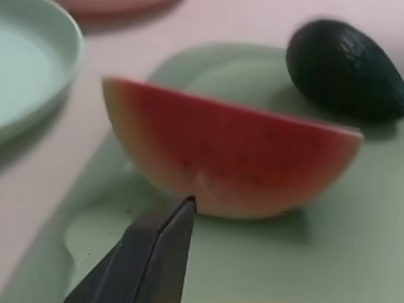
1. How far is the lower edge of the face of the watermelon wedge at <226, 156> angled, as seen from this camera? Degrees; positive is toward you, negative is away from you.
-23
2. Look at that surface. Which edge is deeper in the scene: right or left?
The left edge
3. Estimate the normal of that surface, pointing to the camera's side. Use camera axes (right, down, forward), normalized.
x=-0.23, y=0.37, z=-0.90
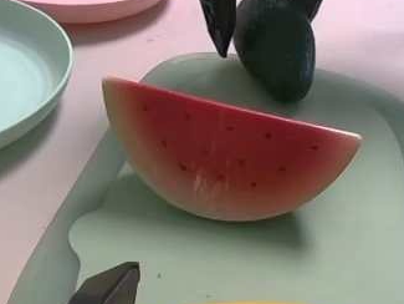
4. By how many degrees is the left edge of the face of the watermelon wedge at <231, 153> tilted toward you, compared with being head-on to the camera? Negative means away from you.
-6
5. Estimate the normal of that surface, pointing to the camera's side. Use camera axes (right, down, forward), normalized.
x=-0.15, y=0.35, z=-0.92
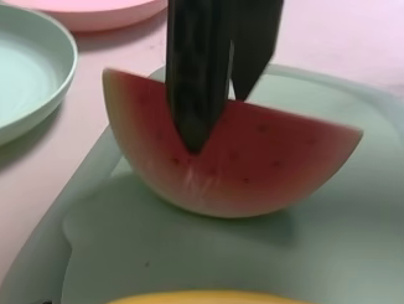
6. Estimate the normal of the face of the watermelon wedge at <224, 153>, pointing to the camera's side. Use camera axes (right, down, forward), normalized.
x=-0.16, y=0.31, z=-0.94
